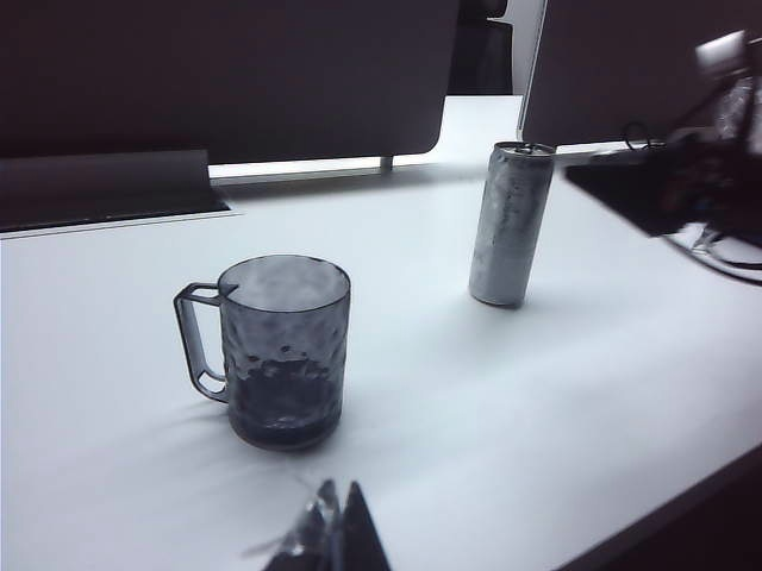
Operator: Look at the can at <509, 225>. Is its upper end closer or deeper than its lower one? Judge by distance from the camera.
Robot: closer
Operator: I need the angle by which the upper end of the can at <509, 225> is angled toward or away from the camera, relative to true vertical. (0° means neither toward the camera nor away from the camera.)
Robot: toward the camera by 2°
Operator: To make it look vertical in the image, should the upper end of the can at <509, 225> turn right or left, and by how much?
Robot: turn it left by 12°
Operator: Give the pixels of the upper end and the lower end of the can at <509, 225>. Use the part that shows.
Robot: <527, 142> and <491, 303>
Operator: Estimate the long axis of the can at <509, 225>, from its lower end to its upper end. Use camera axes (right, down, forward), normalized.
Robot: [0.08, -0.87, -0.49]
